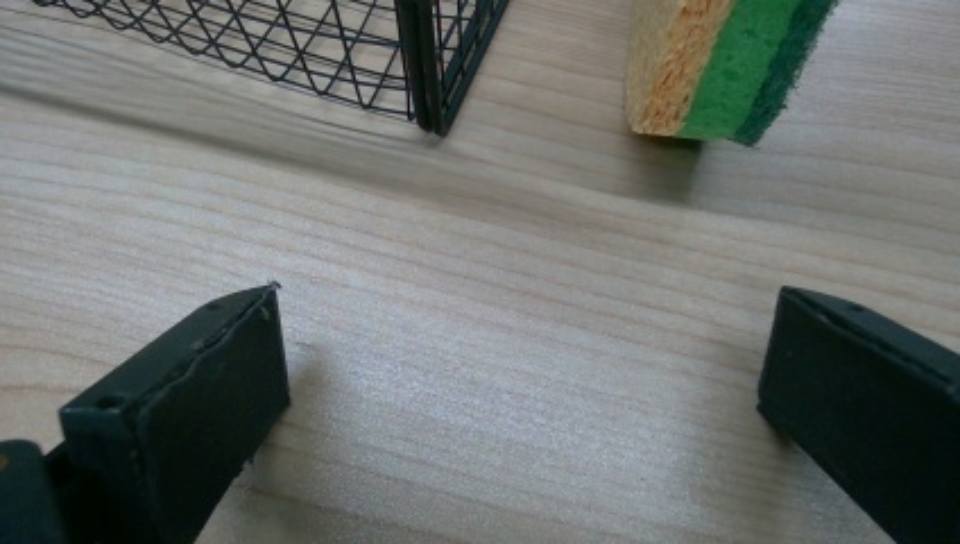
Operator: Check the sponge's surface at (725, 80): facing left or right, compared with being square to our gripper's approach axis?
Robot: left
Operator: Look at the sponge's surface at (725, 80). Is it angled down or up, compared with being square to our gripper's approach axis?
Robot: down
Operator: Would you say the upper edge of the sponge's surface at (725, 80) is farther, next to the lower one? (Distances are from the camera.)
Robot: no
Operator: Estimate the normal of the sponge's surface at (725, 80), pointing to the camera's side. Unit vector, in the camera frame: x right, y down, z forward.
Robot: [-0.21, 0.69, -0.70]
